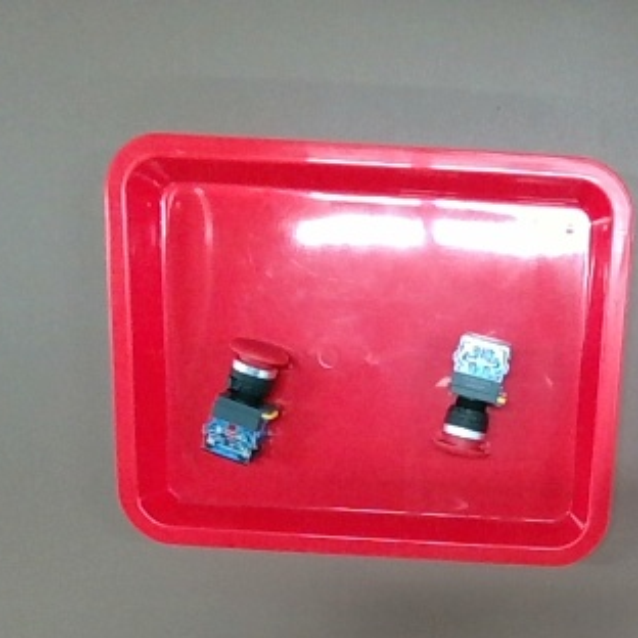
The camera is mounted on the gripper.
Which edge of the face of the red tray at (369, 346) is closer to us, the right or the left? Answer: right
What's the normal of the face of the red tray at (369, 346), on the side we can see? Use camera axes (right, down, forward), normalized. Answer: [-0.21, -0.01, -0.98]
